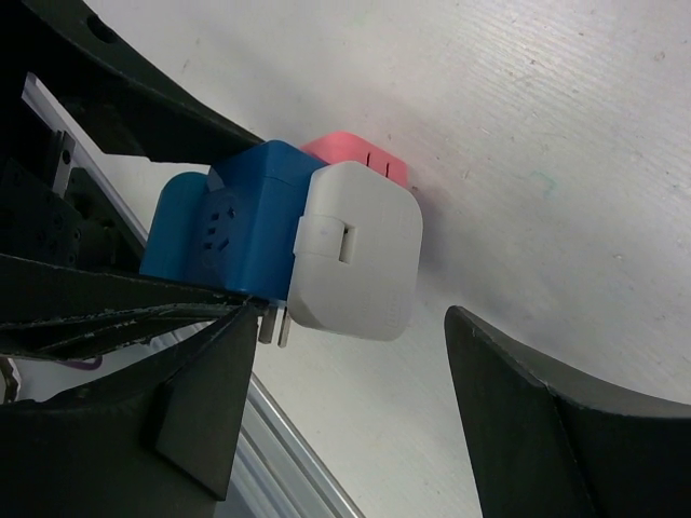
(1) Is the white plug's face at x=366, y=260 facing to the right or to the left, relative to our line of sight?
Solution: Right
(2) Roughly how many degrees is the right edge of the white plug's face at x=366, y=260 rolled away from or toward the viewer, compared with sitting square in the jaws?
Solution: 40° away
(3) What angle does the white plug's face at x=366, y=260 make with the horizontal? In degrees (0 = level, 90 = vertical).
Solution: 75°
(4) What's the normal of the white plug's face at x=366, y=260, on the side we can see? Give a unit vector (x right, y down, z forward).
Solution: [0.62, -0.03, -0.78]
